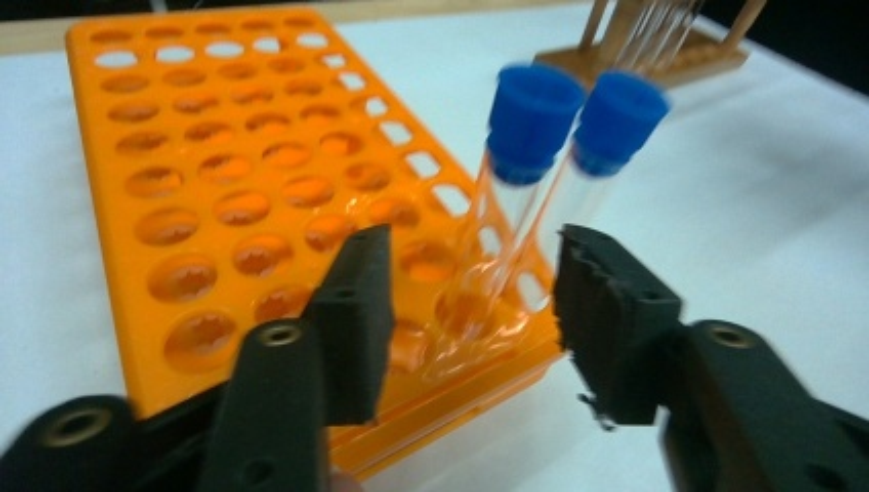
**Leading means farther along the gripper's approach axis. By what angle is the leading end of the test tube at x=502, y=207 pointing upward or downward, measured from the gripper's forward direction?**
55 degrees down

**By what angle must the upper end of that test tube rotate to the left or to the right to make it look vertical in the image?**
turn it 19 degrees left

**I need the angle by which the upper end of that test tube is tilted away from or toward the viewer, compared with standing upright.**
5 degrees toward

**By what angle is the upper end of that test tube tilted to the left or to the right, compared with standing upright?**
1 degree left

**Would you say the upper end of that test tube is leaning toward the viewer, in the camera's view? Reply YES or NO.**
YES

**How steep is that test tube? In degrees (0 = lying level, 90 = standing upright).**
85 degrees

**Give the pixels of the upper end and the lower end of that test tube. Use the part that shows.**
x=550, y=68 and x=458, y=336

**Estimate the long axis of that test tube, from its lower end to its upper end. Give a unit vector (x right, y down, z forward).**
[0.11, -0.61, -0.79]

